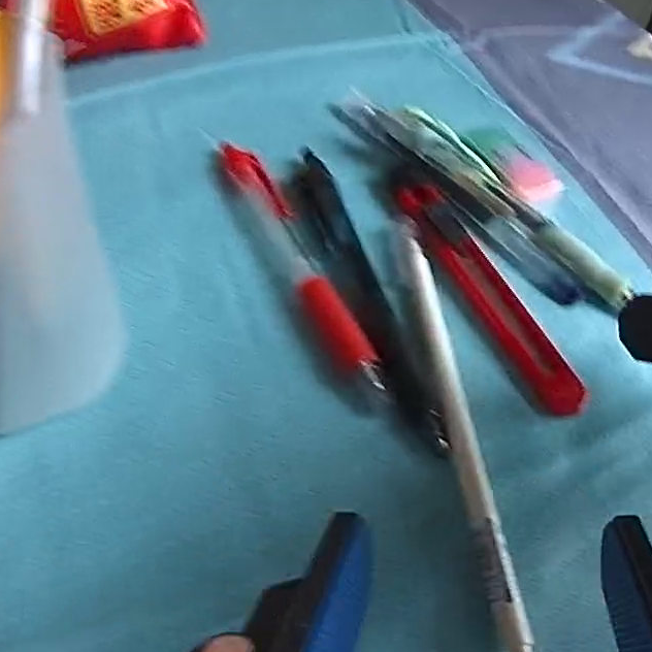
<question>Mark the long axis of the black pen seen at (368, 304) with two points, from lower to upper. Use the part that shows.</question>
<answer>(443, 453) and (298, 153)</answer>
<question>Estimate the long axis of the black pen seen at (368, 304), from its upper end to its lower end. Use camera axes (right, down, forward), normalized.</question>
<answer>[0.32, 0.75, -0.58]</answer>
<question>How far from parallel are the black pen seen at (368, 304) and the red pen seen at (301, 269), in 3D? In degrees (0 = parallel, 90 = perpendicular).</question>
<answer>5°.</answer>
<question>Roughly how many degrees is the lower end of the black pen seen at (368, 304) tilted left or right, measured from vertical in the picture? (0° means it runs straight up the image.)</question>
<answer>26° right.</answer>
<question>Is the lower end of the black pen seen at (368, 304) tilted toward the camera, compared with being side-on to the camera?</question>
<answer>Yes.</answer>
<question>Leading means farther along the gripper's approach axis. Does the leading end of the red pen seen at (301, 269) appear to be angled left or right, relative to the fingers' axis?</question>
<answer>Left.</answer>
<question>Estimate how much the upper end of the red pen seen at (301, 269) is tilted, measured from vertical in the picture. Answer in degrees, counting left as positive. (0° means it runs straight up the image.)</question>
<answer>28</answer>
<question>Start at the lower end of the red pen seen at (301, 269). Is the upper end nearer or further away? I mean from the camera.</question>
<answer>Further away.</answer>
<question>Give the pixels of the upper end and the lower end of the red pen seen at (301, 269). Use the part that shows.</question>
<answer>(234, 138) and (374, 398)</answer>
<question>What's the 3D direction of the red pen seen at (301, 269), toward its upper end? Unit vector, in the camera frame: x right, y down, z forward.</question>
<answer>[-0.39, -0.70, 0.60]</answer>
